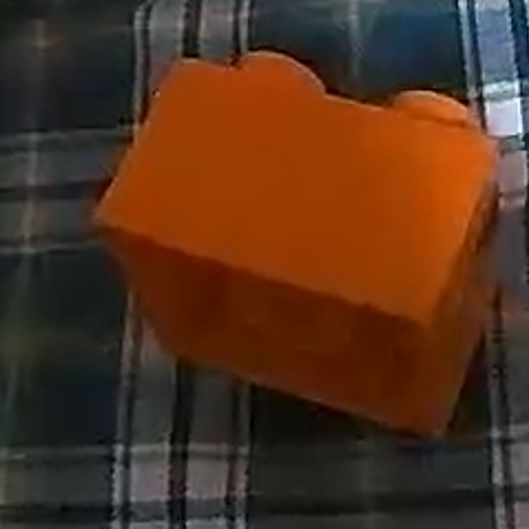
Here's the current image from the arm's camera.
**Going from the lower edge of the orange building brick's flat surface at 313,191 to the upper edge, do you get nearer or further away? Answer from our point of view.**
Further away.

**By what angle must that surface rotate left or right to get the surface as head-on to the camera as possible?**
Turn it 8° right.

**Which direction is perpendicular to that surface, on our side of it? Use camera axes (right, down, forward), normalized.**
x=-0.15, y=-0.38, z=-0.91

